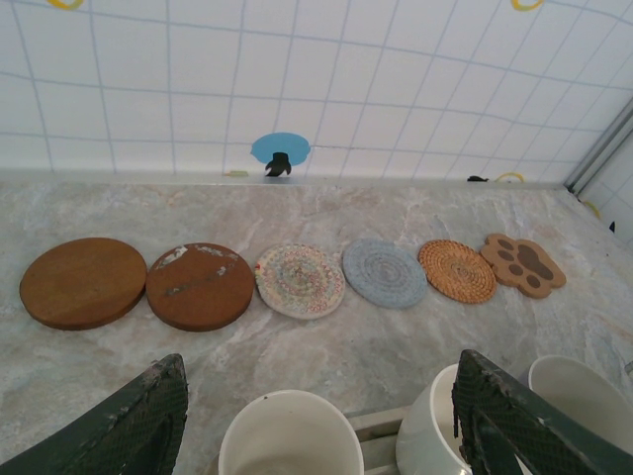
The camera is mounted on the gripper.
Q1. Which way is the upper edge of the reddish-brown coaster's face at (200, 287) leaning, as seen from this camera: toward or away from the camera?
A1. away from the camera

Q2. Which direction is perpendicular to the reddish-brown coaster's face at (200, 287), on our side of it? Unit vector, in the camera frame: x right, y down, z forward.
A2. x=0.22, y=-0.70, z=-0.68

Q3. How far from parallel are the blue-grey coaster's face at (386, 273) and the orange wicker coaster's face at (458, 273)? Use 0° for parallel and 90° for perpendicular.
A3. 0°

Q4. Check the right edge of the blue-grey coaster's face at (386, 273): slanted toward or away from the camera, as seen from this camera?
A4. away from the camera

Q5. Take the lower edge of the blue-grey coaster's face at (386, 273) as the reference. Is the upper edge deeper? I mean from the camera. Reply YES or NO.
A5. YES

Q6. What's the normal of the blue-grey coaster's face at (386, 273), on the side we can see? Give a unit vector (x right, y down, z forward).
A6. x=0.21, y=-0.70, z=-0.69

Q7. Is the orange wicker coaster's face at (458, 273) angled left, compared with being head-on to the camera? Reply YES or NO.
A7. NO

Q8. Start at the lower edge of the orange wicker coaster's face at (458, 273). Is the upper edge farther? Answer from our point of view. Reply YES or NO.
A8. YES

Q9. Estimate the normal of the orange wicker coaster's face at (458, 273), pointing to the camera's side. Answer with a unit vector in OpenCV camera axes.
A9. x=0.21, y=-0.69, z=-0.69

